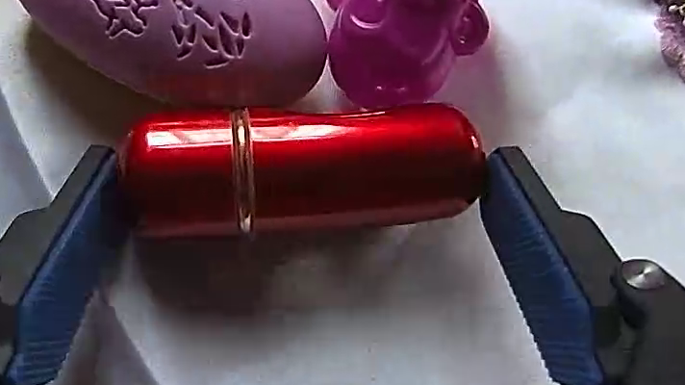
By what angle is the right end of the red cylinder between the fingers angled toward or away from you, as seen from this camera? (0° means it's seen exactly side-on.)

7 deg away from me

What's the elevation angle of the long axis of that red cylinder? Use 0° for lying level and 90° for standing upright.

4 deg

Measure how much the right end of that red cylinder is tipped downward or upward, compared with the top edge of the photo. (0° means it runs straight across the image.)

4 deg upward

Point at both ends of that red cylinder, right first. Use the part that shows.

(484, 155) and (120, 181)

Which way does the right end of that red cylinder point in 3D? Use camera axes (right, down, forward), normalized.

[0.98, -0.09, 0.17]

